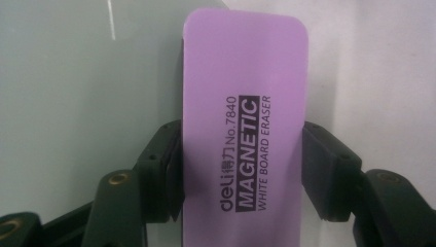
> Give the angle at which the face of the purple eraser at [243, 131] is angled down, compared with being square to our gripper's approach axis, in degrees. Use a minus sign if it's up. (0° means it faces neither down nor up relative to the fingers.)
-16
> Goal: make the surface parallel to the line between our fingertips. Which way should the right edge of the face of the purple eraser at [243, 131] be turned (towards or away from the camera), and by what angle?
Turn it towards the camera by 9°.
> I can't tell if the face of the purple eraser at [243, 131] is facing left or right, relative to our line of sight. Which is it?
Right.
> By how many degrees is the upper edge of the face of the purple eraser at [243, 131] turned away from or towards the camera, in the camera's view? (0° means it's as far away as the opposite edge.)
Towards by 3°.
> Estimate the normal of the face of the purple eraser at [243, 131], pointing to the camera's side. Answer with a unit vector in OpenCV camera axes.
x=0.16, y=0.02, z=-0.99
